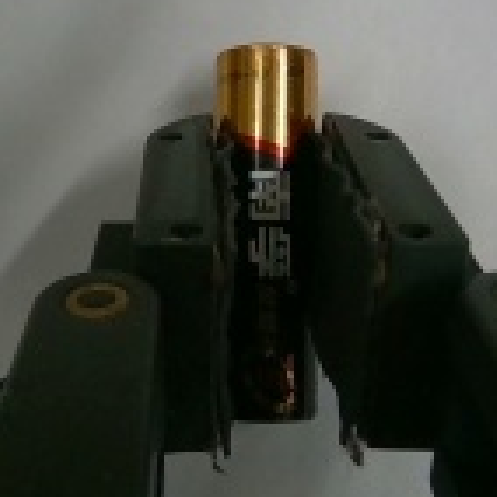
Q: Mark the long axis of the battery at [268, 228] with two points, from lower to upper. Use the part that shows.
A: [273, 421] and [264, 43]
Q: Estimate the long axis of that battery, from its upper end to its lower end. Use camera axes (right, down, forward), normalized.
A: (0.02, 1.00, 0.06)
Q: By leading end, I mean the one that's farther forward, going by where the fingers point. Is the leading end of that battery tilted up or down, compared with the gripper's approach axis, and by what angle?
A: Up by 69°
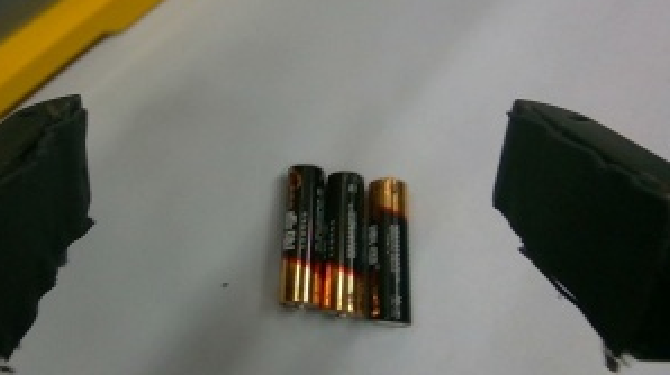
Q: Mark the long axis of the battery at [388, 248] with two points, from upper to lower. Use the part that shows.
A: [388, 178] and [388, 323]
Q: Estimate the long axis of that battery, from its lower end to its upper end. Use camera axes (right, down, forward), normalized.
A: (0.05, -0.96, 0.29)
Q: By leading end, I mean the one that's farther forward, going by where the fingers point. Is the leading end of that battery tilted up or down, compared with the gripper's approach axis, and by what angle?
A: Up by 47°
